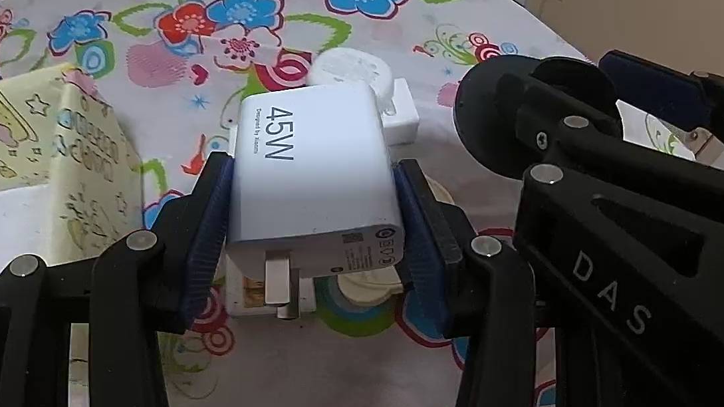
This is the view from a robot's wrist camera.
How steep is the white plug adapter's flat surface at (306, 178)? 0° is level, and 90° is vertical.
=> 8 degrees
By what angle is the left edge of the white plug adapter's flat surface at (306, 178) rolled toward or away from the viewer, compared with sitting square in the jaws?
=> 10 degrees away
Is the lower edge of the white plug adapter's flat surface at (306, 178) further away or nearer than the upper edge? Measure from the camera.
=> Nearer
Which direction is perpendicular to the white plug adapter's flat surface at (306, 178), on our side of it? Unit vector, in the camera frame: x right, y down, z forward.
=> (-0.06, -0.50, -0.86)
